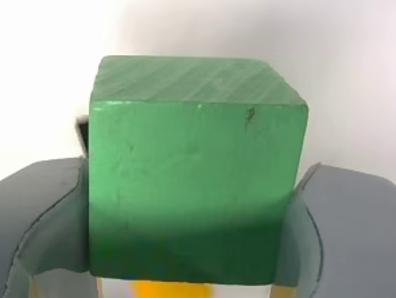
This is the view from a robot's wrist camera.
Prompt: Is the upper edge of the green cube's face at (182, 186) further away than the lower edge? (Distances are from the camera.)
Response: No.

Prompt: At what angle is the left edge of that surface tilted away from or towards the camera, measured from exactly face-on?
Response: Towards by 2°.

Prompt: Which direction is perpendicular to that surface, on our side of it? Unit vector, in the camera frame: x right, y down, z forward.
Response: x=0.07, y=0.31, z=-0.95

